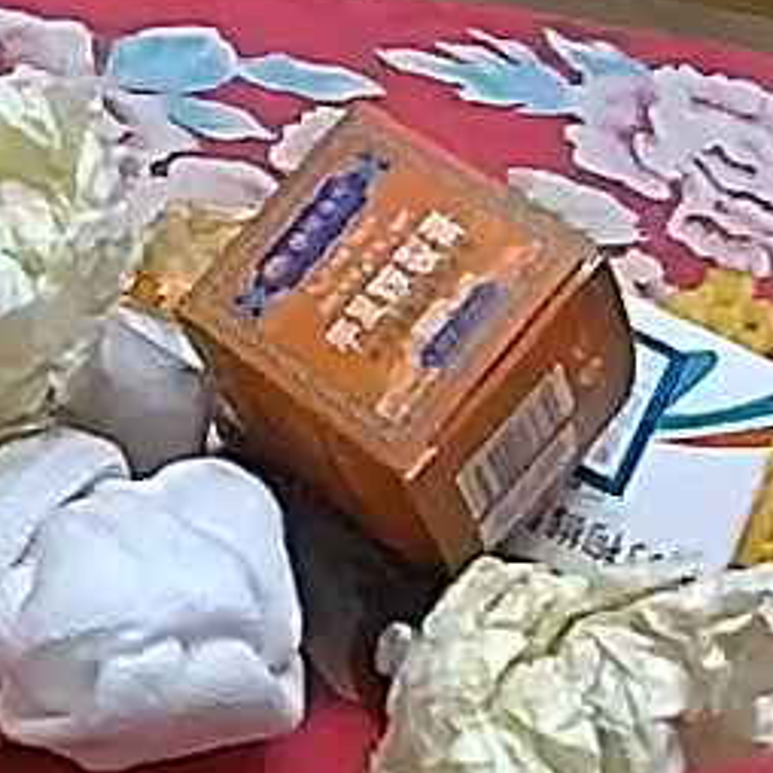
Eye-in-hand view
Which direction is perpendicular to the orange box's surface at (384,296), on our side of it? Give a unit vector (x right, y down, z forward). x=-0.21, y=-0.45, z=-0.87
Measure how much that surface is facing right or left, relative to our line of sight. left by 15°
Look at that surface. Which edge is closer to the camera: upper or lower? lower
